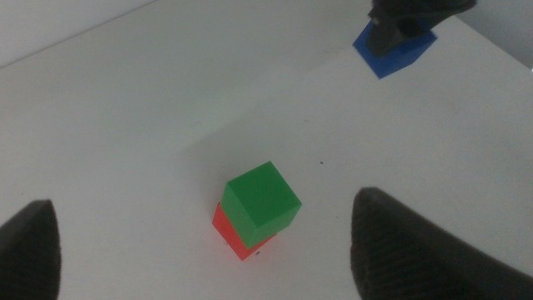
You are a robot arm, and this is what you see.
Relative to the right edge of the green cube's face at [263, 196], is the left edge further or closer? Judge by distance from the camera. Closer.
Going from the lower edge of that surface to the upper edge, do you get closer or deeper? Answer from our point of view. Deeper.
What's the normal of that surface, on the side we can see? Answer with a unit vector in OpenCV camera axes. (0.14, -0.45, -0.88)
